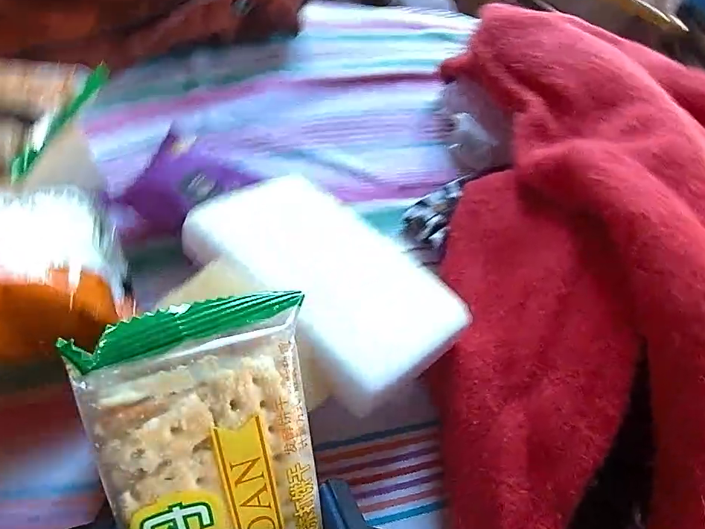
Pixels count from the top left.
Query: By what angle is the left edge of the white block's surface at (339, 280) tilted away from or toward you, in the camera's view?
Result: 12 deg toward
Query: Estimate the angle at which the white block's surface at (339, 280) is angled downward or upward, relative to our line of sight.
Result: 36 deg up
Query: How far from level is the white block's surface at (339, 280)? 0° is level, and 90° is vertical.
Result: 4 deg
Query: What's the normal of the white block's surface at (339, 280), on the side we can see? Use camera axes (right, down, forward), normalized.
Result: x=0.19, y=-0.60, z=-0.78
